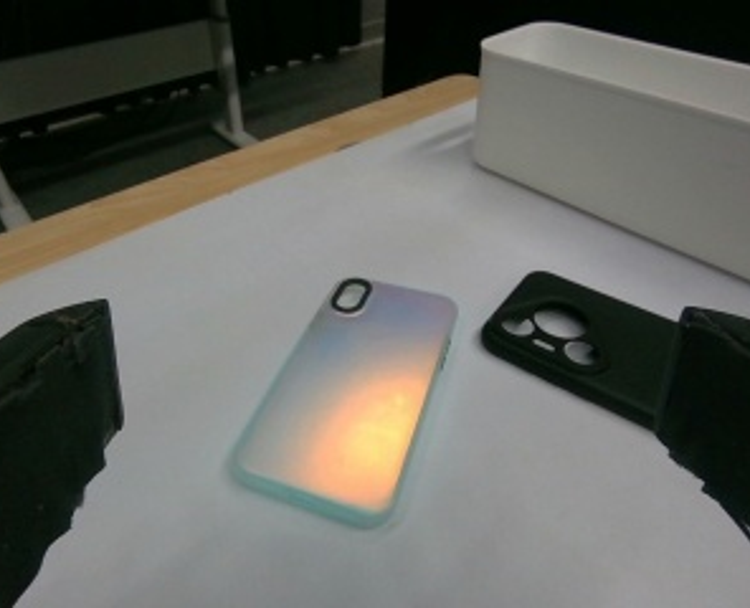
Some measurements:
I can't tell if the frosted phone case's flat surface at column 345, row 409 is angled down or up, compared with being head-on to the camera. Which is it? Up.
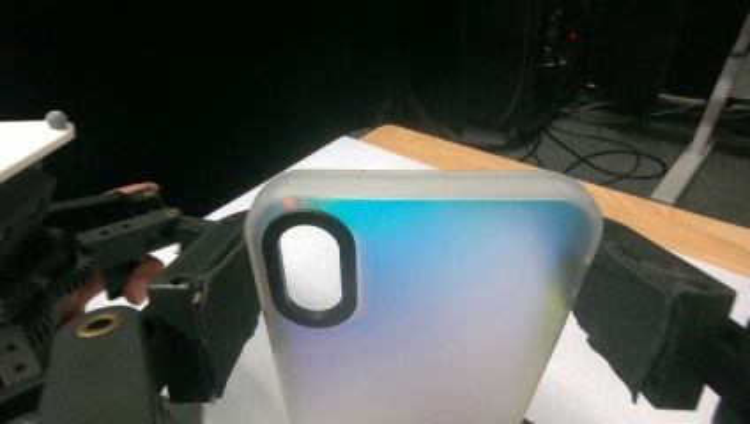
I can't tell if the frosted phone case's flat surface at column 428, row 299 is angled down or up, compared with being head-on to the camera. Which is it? Down.
